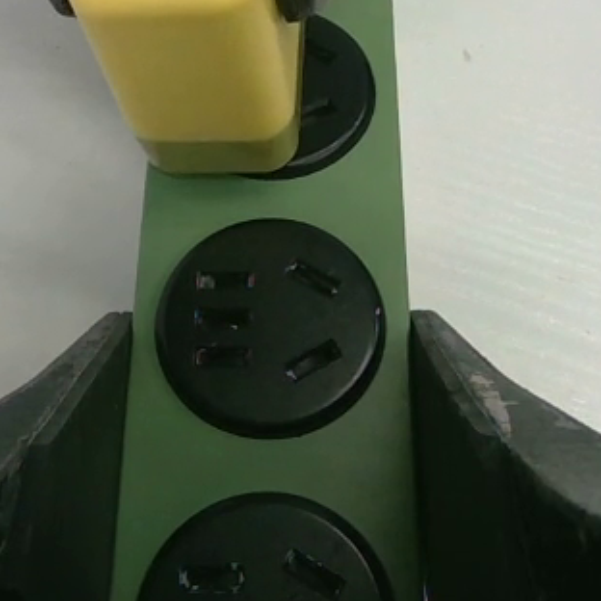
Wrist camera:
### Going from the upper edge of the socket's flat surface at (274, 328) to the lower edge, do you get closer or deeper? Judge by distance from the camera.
Closer.

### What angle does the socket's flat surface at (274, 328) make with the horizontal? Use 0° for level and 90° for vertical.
0°.

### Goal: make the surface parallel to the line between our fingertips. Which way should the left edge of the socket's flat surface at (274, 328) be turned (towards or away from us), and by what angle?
Turn it 1° towards us.

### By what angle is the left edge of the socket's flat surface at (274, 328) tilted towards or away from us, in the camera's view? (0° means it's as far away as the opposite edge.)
2° away.

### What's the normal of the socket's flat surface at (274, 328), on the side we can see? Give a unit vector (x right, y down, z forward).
x=-0.01, y=-0.37, z=-0.93

